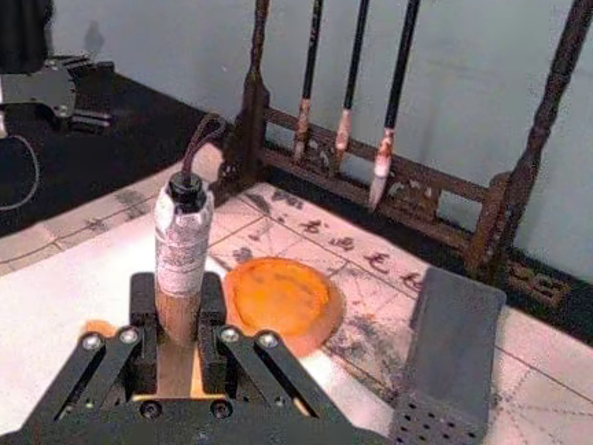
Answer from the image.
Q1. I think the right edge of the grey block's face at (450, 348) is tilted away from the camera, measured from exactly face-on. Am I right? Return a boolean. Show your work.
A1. Normal (right, down, forward): x=0.09, y=-0.81, z=-0.58
Result: true

